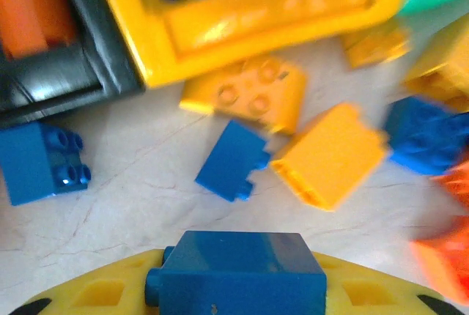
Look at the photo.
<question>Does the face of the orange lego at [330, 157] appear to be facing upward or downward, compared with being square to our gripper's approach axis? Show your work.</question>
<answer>Normal (right, down, forward): (0.07, -0.05, -1.00)
Fingers: (-0.02, -0.44, 0.90)
Result: Upward</answer>
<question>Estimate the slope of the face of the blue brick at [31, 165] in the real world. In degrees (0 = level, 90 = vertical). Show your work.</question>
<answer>Normal (right, down, forward): (0.08, -0.04, -1.00)
Up: (0.08, -0.05, -1.00)
Result: 1°</answer>
